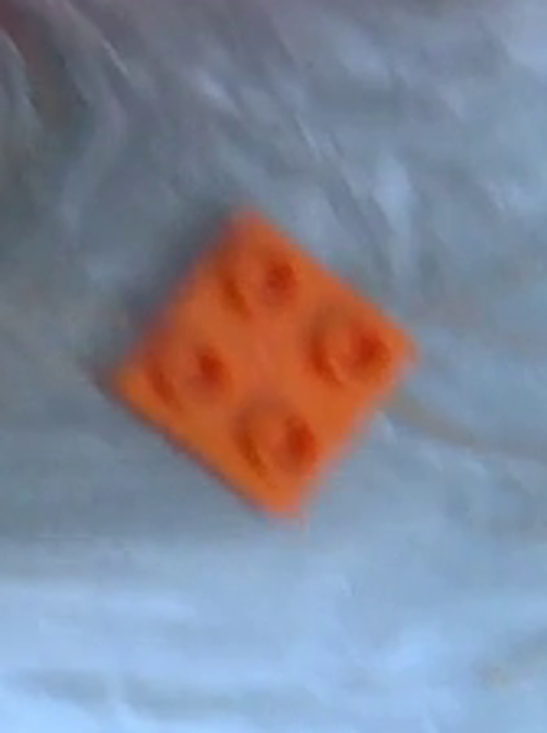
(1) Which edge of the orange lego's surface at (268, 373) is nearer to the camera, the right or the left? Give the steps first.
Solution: Normal (right, down, forward): (0.31, -0.05, -0.95)
Result: Left
